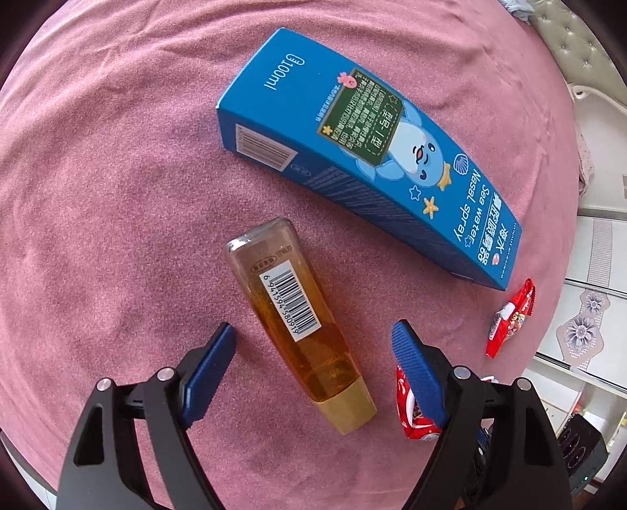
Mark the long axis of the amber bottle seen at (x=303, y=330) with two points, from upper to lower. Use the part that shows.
(x=255, y=227) and (x=355, y=429)
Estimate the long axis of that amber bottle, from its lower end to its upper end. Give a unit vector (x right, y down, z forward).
[-0.37, -0.90, -0.22]
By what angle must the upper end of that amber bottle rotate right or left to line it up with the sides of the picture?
turn it 26 deg right
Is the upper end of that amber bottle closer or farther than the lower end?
closer
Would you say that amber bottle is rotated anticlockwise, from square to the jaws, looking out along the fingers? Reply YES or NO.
YES
